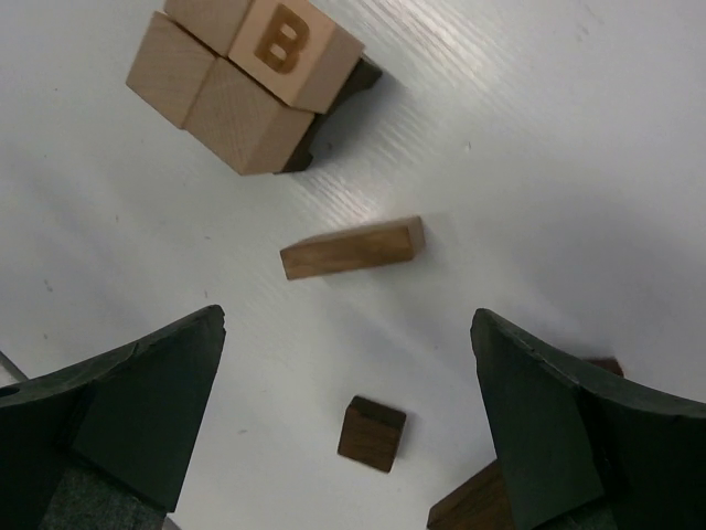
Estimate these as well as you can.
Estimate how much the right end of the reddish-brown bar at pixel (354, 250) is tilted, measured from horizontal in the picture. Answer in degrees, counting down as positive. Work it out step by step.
Ends: right (426, 235); left (282, 264)
Result: -11

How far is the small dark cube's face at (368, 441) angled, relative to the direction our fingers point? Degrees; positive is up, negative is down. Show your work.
Normal (right, down, forward): [-0.32, 0.21, -0.92]
Fingers: [0.02, -0.77, 0.64]
Result: 38

